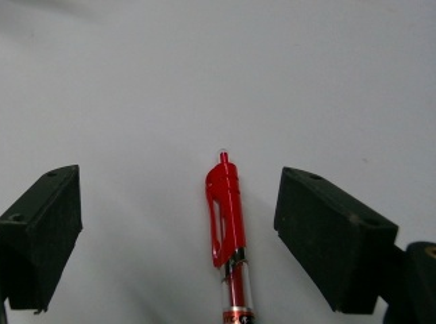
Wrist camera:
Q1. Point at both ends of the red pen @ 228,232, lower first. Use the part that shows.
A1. 240,323 and 218,152

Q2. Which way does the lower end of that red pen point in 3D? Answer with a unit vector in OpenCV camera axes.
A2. [0.10, 0.82, -0.56]

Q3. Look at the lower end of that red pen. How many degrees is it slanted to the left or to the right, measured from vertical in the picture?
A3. right by 7 deg

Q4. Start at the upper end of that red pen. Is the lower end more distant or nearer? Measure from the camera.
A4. nearer

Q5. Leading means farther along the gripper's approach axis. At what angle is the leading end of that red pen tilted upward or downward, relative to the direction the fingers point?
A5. up by 38 deg

